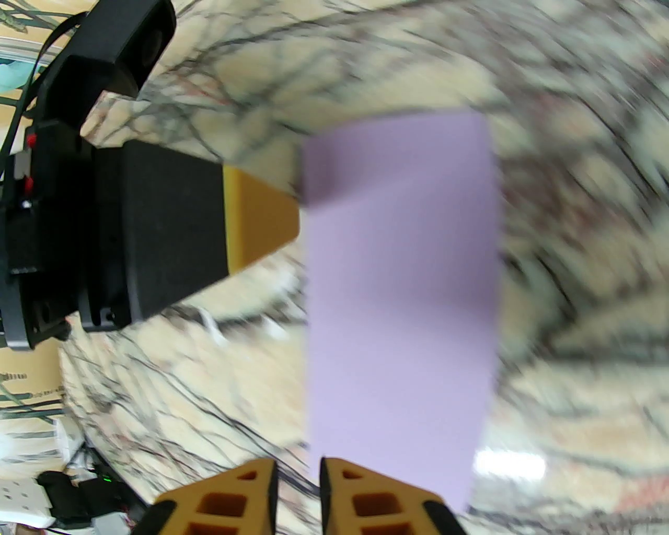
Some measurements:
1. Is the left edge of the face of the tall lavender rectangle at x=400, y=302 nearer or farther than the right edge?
farther
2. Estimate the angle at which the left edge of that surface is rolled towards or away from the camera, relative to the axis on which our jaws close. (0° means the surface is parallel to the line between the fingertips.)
away from the camera by 36°
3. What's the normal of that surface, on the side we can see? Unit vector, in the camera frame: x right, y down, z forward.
[-0.52, -0.01, -0.85]
